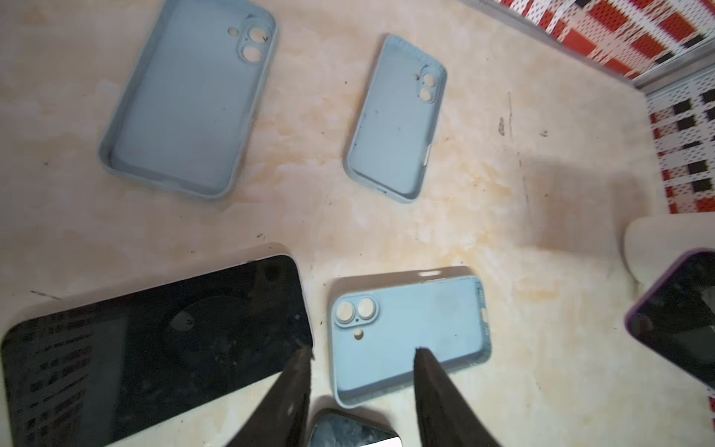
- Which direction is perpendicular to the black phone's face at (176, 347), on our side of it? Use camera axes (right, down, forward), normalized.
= [0.33, -0.16, -0.93]
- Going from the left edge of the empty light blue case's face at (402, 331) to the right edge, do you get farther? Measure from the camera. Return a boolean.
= True
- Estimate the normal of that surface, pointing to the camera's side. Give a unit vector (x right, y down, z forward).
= [0.34, -0.16, -0.92]
